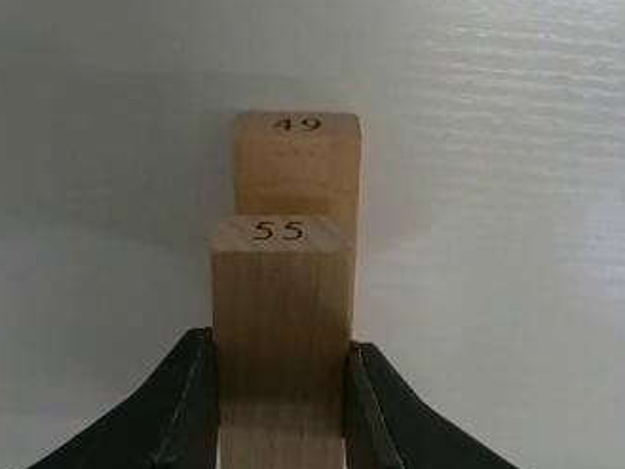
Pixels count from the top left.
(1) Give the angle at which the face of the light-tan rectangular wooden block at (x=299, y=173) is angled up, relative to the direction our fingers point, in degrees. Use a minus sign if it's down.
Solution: 17
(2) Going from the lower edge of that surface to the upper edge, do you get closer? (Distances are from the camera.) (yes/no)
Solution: yes
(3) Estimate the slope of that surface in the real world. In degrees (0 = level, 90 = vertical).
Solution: 5°
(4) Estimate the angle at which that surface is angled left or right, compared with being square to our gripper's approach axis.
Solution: 2° left
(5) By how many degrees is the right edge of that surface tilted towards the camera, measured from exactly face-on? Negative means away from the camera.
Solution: 1
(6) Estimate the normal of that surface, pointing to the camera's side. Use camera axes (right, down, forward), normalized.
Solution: (0.00, 0.52, -0.85)
